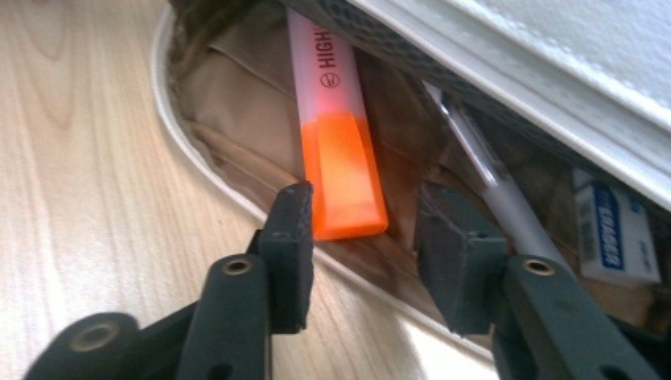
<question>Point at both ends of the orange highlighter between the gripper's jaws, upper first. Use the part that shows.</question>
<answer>(306, 7) and (359, 237)</answer>
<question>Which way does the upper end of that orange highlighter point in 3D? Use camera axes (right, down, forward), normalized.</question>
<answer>[-0.20, -0.93, 0.32]</answer>
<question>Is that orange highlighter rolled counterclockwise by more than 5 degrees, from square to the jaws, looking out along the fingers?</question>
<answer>Yes.</answer>
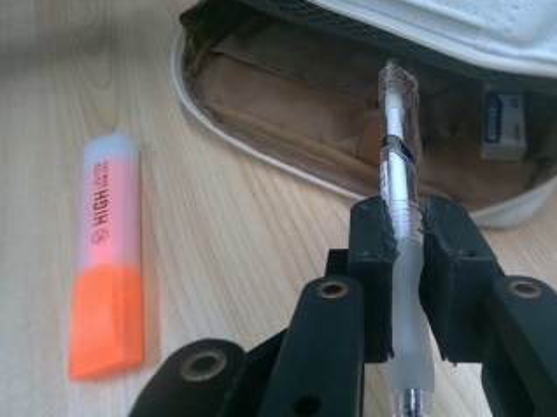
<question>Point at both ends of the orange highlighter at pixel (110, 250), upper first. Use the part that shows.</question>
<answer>(113, 131) and (107, 375)</answer>
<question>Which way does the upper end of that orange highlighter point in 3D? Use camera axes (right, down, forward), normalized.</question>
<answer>[-0.19, -0.82, 0.54]</answer>
